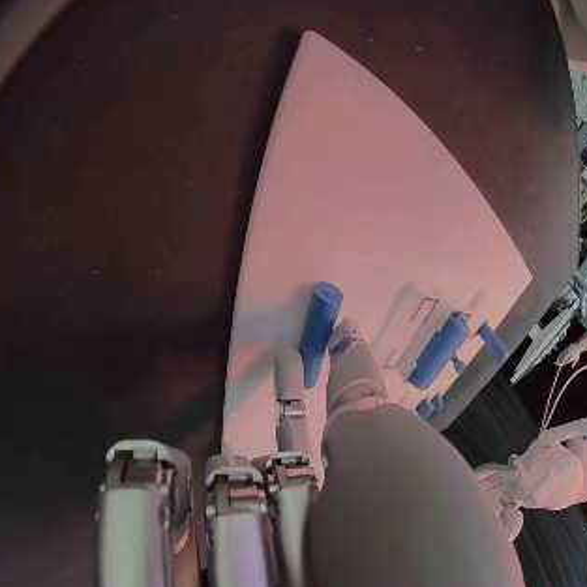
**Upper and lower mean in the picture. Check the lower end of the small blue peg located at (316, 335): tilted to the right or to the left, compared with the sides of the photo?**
left

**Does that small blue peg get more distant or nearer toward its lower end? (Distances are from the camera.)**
more distant

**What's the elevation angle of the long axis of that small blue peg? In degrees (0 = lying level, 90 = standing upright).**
3°

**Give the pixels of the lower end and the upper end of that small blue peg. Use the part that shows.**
(304, 387) and (328, 283)

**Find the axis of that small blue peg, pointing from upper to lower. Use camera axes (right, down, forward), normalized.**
[-0.14, 0.81, 0.57]

